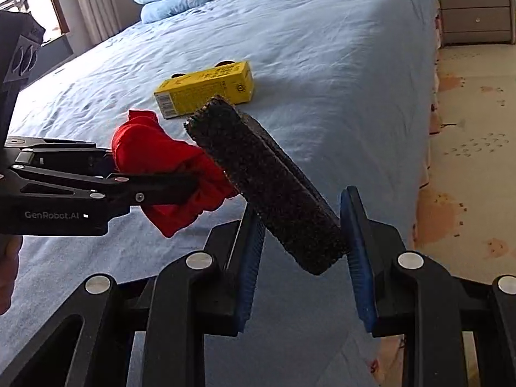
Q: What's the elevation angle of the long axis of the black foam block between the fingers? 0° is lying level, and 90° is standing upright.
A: 47°.
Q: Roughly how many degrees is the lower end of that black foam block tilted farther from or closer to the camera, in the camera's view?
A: Closer by 2°.
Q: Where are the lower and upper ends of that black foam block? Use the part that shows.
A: (338,260) and (204,104)
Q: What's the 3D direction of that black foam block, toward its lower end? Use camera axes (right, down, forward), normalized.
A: [0.64, 0.76, -0.03]
